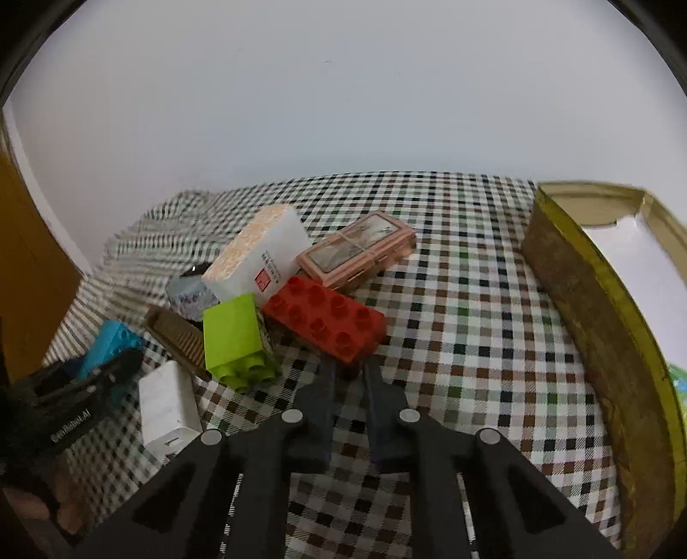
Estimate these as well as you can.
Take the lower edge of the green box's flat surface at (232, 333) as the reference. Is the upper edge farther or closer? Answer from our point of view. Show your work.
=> Normal (right, down, forward): x=-0.16, y=-0.63, z=-0.76
Result: Farther
